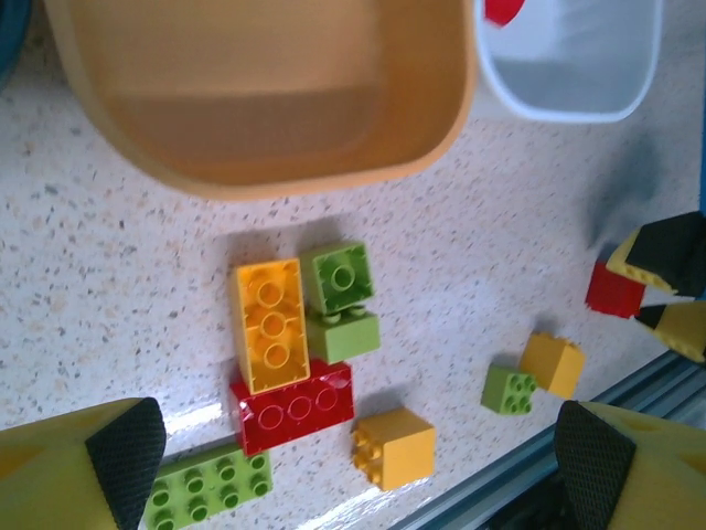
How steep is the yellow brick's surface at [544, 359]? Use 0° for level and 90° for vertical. 86°
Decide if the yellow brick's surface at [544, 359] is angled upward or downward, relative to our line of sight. upward
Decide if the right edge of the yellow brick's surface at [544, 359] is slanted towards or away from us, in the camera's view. towards us
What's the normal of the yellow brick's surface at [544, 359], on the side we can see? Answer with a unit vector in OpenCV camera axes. [-0.72, -0.38, -0.58]
